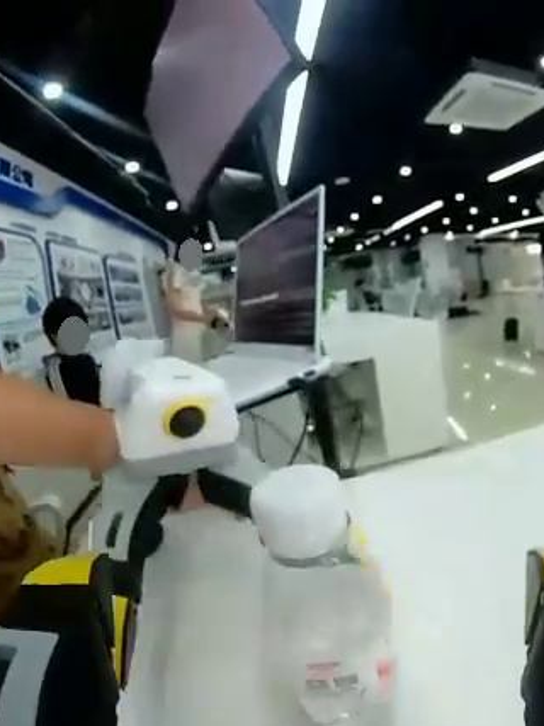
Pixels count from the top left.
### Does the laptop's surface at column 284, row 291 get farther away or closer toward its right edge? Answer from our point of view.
closer

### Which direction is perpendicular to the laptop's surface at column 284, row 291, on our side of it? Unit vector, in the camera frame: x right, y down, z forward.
[-0.91, 0.01, -0.41]

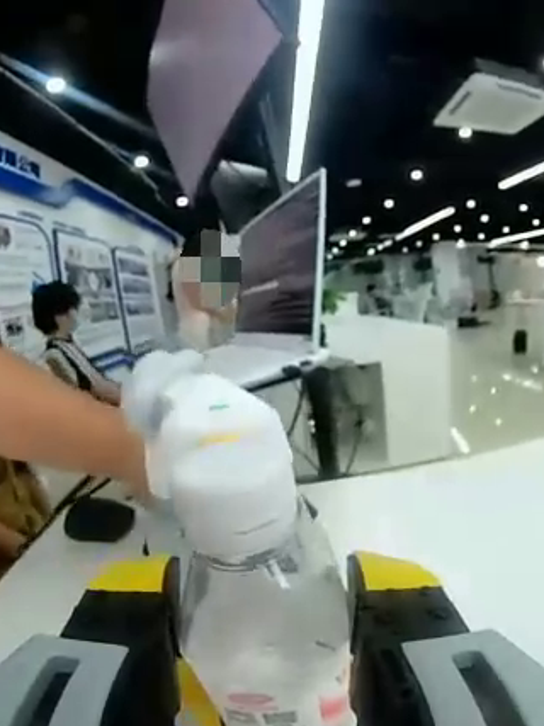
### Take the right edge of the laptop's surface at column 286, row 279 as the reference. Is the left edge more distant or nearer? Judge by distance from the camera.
more distant

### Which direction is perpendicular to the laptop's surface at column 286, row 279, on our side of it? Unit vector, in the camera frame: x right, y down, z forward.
[-0.92, -0.04, -0.39]

